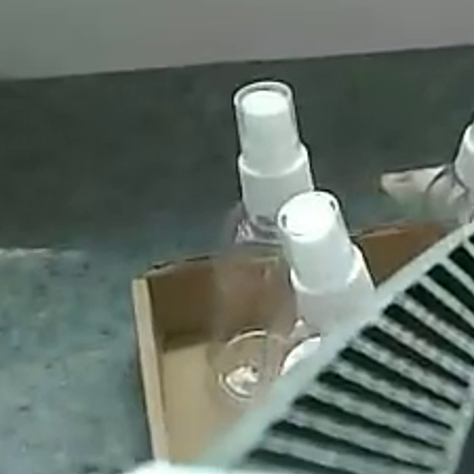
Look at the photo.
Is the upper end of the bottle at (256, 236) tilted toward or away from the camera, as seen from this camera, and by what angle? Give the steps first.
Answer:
Ends: upper (280, 83); lower (231, 401)
Axis, lower to upper (right, down, forward): [0.07, -0.68, -0.73]
Result: 48 degrees toward
